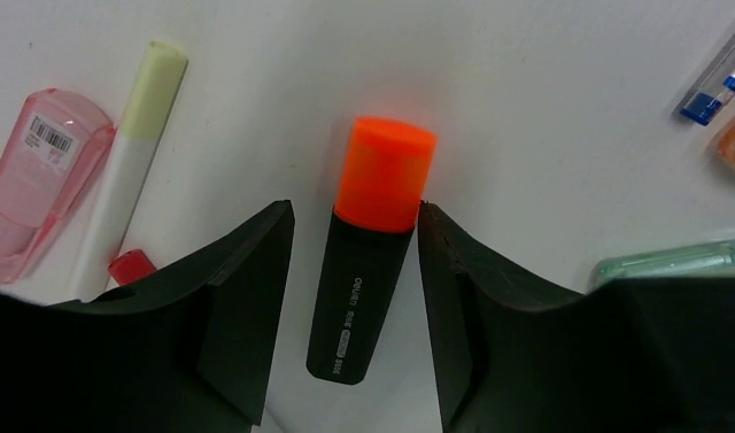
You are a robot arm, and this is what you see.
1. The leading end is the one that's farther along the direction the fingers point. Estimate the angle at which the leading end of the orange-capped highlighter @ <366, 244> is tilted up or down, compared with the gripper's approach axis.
up by 63 deg
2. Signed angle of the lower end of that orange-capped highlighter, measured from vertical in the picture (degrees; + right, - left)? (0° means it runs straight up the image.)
-14
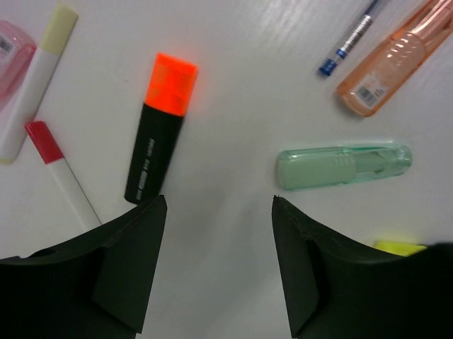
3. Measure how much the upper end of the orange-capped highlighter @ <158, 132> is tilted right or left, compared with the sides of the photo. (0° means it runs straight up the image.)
right by 16 deg
